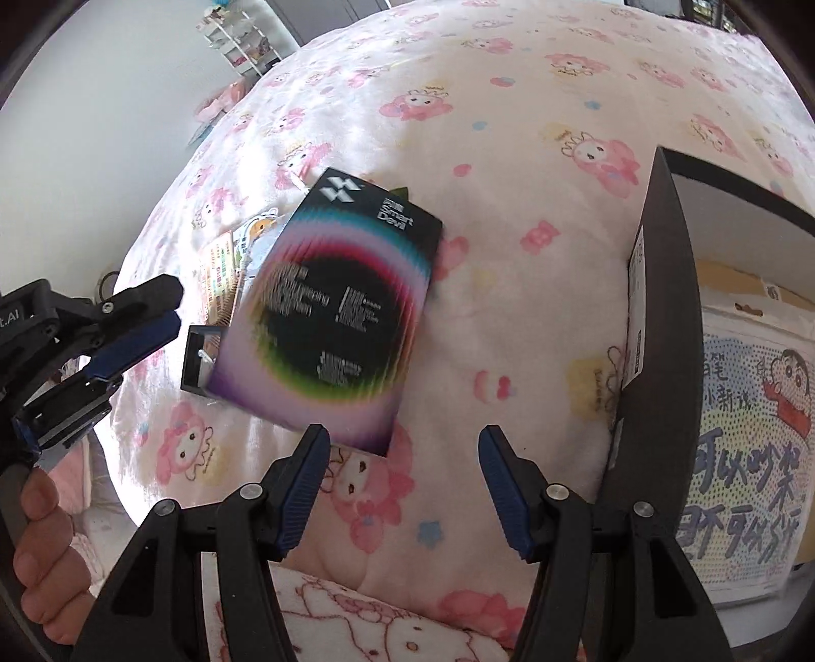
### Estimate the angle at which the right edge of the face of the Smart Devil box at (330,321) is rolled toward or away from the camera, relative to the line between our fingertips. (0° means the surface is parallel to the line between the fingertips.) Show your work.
Normal (right, down, forward): x=0.35, y=-0.20, z=-0.91
Line between the fingertips: x=1.00, y=0.00, z=0.01
Result: Away by 20 deg.

